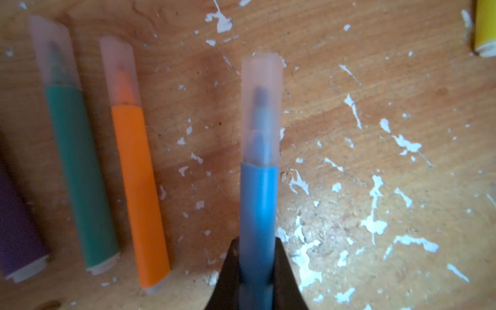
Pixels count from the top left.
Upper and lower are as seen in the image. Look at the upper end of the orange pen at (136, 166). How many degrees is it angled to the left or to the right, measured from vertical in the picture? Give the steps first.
Ends: upper (113, 36); lower (158, 291)
Result: To the left by 10°.
